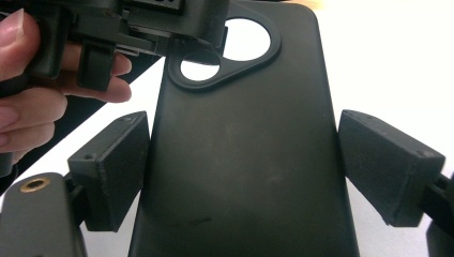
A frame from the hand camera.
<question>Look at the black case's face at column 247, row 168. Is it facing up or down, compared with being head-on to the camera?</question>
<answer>up</answer>
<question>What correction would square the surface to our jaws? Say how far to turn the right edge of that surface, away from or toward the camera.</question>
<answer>turn it away from the camera by 1°</answer>
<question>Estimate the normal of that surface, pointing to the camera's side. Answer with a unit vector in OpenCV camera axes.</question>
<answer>x=-0.01, y=-0.39, z=-0.92</answer>
